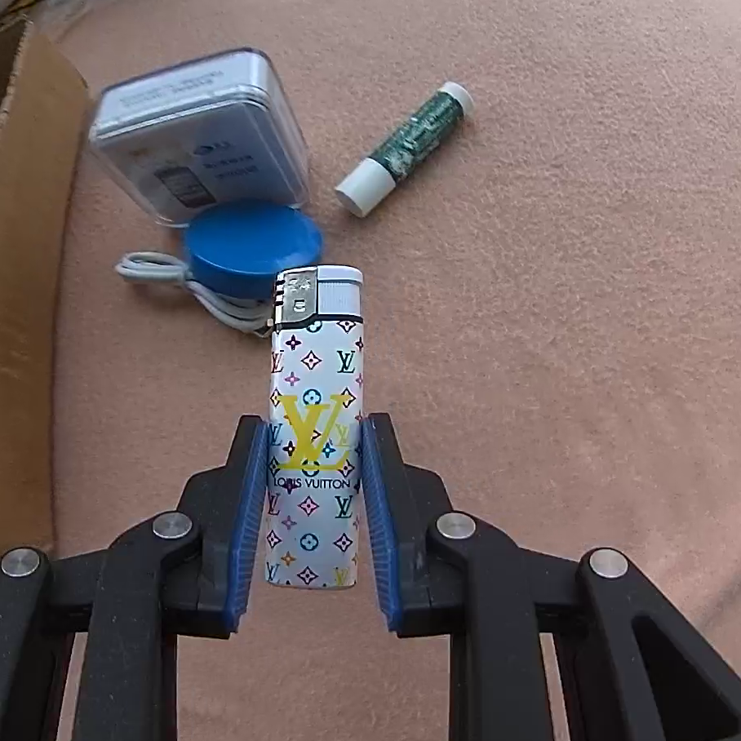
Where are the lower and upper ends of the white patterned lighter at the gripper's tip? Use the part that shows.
(x=309, y=588) and (x=321, y=265)

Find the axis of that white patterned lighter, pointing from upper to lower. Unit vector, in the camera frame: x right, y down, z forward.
(-0.01, 0.99, -0.16)

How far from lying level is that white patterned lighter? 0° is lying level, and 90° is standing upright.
1°

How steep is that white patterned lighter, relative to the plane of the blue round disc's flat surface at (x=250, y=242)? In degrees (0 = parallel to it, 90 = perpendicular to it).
31°

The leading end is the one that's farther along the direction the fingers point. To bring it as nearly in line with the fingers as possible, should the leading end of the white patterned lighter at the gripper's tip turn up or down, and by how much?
turn it 58° down

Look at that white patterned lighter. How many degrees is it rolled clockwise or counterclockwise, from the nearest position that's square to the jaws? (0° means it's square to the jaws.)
2° clockwise

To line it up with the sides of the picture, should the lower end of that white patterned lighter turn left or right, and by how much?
turn it 2° right

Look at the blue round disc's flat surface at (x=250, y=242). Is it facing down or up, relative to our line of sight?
up

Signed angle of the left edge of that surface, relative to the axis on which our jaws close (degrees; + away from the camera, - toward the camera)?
-7

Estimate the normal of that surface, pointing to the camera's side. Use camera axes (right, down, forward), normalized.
(0.21, -0.64, -0.74)

